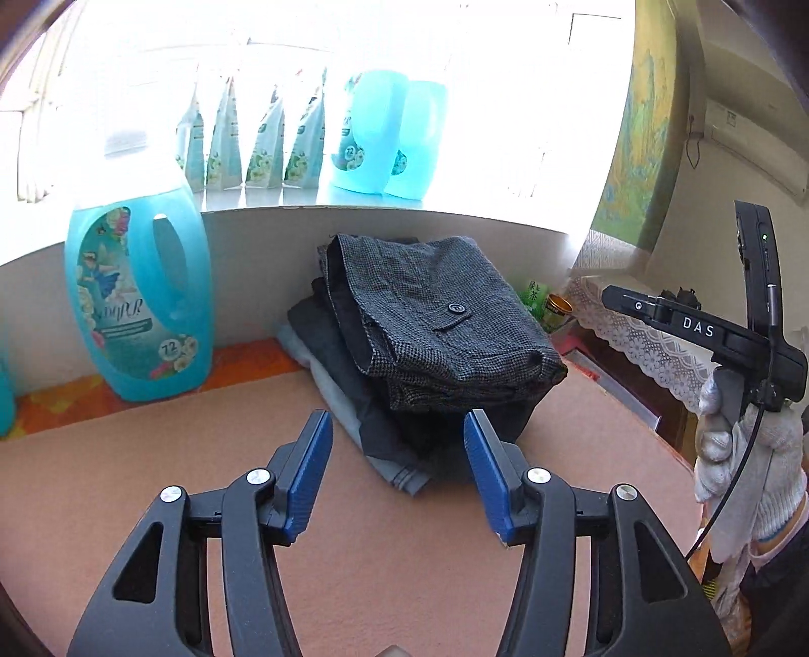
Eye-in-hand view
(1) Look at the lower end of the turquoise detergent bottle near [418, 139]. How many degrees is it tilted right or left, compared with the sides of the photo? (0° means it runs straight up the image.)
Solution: left by 11 degrees
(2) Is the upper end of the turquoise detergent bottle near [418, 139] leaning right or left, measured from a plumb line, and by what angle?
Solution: left by 2 degrees
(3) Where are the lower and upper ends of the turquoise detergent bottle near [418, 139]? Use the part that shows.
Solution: [408, 198] and [429, 81]
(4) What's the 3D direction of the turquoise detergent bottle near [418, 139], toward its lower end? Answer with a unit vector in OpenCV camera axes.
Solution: [-0.17, 0.81, 0.57]
